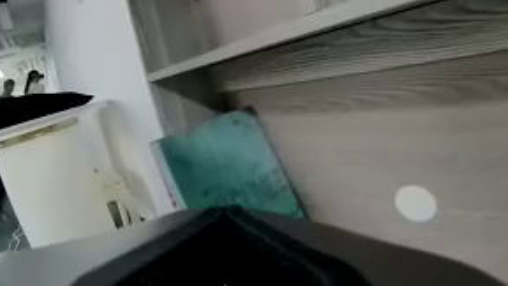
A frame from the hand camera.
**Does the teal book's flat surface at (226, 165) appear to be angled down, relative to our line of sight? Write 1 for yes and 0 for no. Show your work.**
Normal (right, down, forward): x=0.53, y=-0.22, z=-0.82
Result: 0

